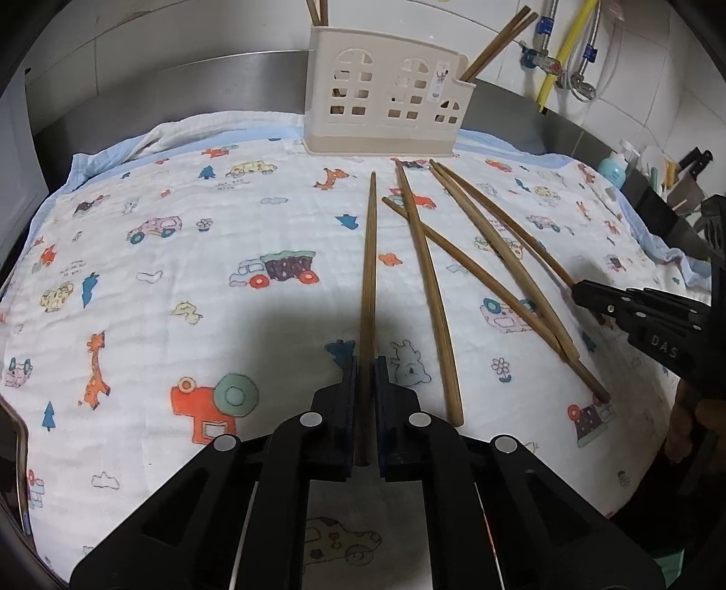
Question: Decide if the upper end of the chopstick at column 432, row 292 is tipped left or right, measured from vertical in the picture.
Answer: left

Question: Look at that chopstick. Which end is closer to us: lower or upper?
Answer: lower

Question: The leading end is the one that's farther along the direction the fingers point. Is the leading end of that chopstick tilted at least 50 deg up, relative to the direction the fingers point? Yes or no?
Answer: no

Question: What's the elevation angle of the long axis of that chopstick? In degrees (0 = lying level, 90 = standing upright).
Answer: 1 deg

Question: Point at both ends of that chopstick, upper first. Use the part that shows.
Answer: column 396, row 160 and column 457, row 426

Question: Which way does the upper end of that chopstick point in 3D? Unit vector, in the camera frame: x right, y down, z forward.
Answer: x=-0.04, y=-0.80, z=0.60

